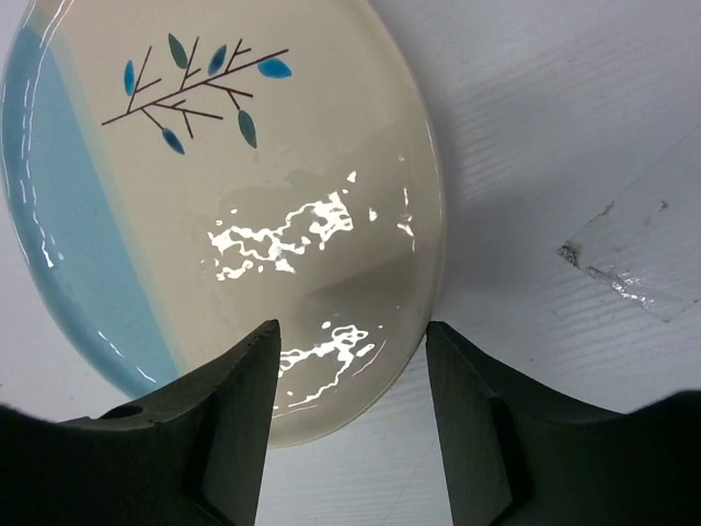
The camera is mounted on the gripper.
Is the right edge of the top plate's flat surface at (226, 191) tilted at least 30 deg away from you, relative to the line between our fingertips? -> no
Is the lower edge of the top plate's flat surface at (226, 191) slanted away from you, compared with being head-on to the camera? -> yes
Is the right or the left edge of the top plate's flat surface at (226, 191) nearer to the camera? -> right
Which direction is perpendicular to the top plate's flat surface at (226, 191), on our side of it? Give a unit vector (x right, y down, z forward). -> (-0.32, 0.26, -0.91)
